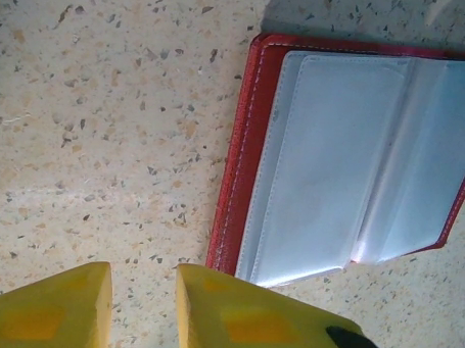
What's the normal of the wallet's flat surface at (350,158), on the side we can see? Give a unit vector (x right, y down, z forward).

[0.55, 0.41, -0.73]

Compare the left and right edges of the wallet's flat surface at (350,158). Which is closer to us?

Left

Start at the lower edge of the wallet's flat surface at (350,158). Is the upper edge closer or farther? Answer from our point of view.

Closer

